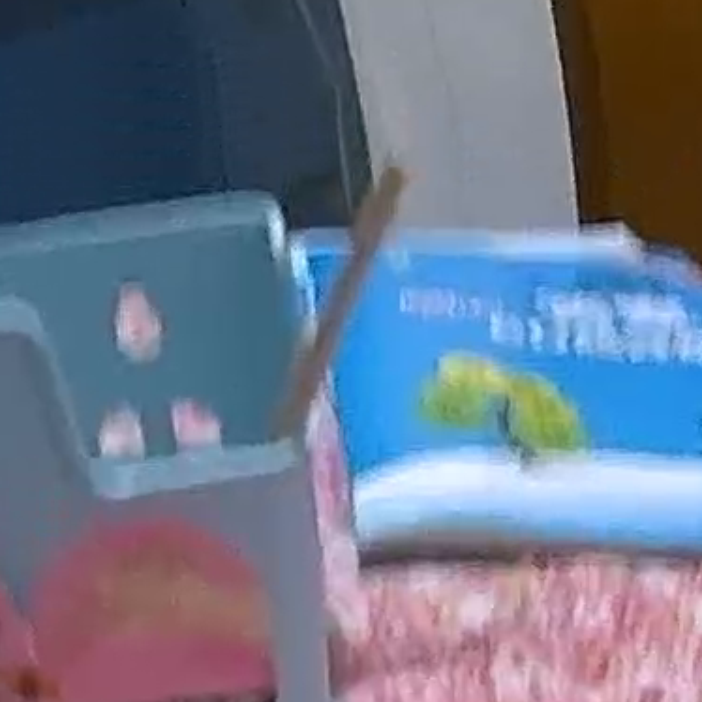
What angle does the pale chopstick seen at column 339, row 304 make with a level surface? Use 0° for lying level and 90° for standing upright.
61°
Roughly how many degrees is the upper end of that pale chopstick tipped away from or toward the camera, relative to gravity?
toward by 12°
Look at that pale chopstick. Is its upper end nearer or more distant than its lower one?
nearer
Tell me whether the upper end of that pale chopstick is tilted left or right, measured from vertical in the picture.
right
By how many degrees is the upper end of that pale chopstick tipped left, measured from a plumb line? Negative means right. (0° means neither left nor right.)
-26
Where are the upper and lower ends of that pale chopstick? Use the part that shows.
column 395, row 164 and column 278, row 443
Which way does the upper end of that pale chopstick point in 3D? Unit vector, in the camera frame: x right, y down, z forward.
(0.38, -0.78, -0.50)
